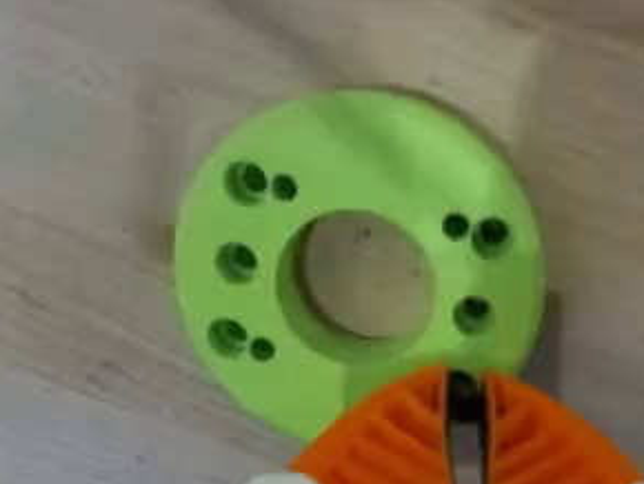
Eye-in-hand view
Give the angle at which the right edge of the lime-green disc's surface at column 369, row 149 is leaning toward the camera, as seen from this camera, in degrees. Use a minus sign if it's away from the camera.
8
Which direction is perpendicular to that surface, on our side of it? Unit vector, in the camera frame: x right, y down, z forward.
[-0.20, 0.19, -0.96]
